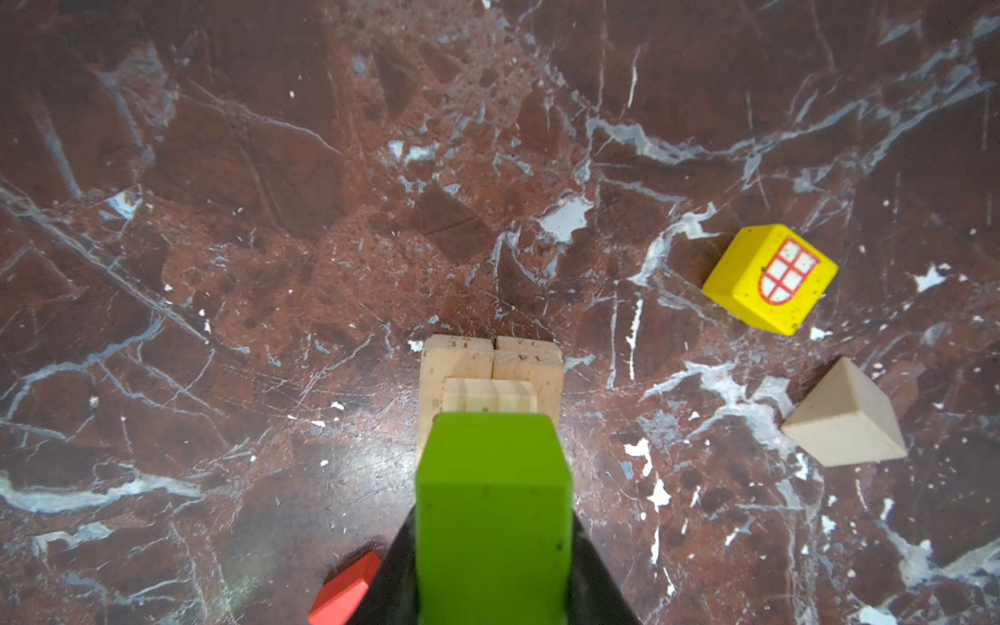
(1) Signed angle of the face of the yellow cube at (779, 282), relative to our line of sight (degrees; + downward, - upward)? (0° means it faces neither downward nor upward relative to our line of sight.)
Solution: 7
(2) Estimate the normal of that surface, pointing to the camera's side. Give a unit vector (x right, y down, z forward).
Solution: x=0.05, y=0.15, z=-0.99
